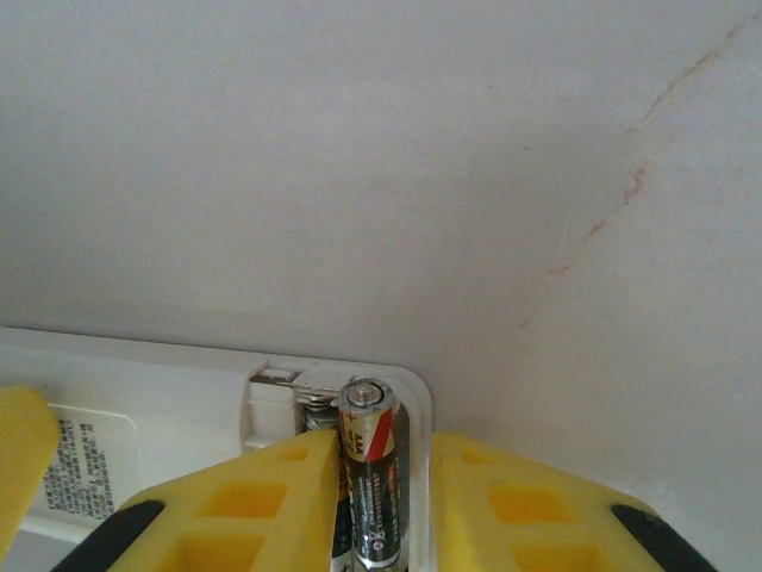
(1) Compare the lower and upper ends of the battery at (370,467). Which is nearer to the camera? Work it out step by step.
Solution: Ends: upper (361,378); lower (381,568)
Axis, lower to upper (right, down, forward): (-0.07, -0.95, -0.32)
Result: The upper end
